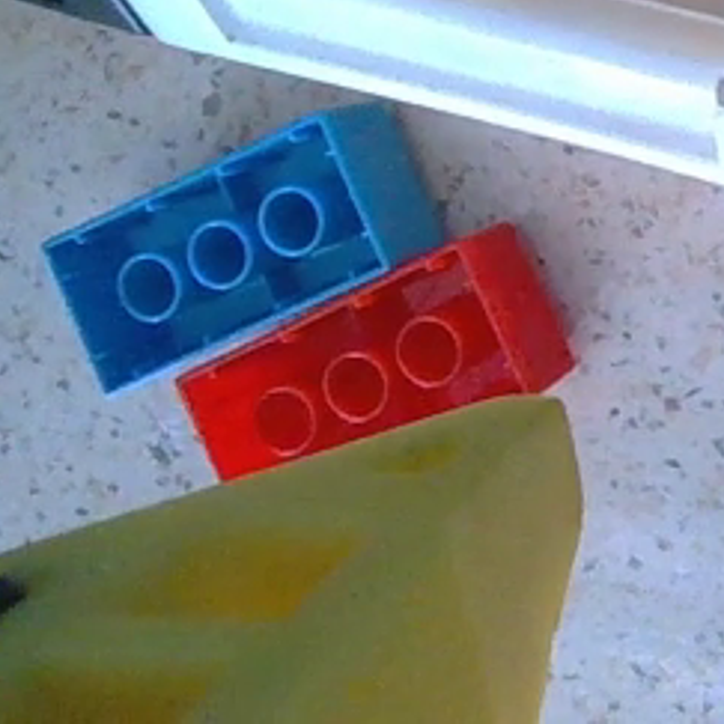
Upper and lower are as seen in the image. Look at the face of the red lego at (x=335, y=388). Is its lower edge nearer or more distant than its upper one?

more distant

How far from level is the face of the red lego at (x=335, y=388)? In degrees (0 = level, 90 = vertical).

4 degrees

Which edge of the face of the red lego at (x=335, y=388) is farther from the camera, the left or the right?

the left edge

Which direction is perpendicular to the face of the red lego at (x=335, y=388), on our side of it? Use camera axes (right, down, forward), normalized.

[-0.50, 0.23, -0.83]

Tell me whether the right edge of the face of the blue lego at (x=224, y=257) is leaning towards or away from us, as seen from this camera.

towards us

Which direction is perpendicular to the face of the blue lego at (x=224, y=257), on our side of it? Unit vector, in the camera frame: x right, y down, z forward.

[-0.53, 0.20, -0.82]

